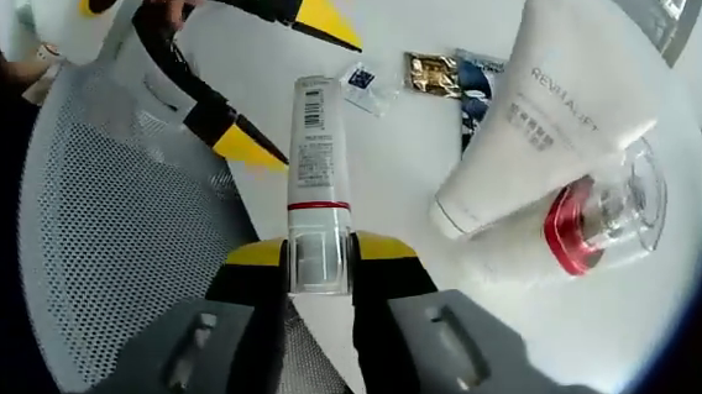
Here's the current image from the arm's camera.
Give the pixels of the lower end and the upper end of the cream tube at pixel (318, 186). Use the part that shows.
(320, 294) and (316, 77)

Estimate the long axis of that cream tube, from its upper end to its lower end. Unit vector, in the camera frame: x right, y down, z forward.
[0.07, 0.96, -0.26]

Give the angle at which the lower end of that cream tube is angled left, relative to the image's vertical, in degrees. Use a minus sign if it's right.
-1

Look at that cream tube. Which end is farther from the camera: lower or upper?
Upper

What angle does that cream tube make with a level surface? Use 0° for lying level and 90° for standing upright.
1°

